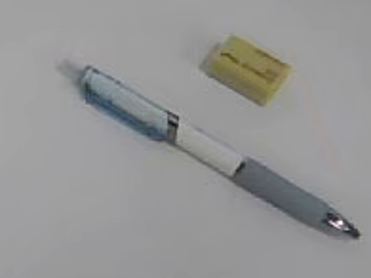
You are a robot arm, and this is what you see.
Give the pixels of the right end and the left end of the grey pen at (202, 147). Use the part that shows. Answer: (358, 238) and (62, 66)
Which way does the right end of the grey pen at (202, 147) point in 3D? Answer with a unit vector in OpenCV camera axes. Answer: (0.85, 0.51, -0.13)
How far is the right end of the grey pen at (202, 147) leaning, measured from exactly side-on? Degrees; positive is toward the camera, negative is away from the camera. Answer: 7
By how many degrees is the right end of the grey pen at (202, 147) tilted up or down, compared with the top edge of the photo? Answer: down by 30 degrees
